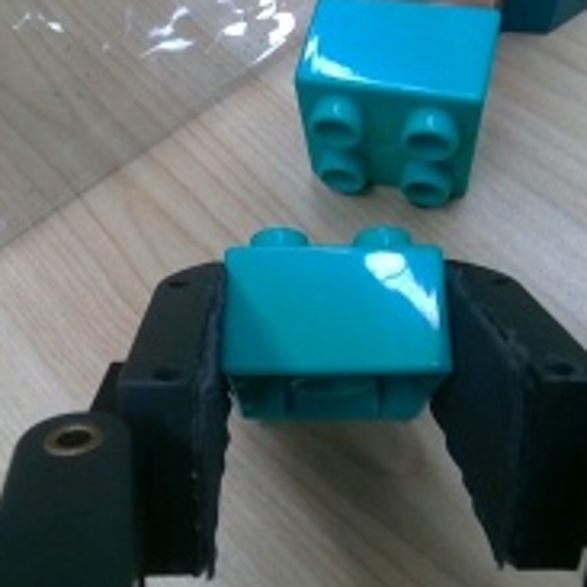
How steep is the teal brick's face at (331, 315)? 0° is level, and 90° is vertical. 6 deg.
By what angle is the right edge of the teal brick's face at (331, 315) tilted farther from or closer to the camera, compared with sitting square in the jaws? Closer by 3 deg.
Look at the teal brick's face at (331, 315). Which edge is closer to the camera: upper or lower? Lower.
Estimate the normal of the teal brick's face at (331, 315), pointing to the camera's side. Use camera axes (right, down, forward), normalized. (-0.02, -0.32, -0.95)
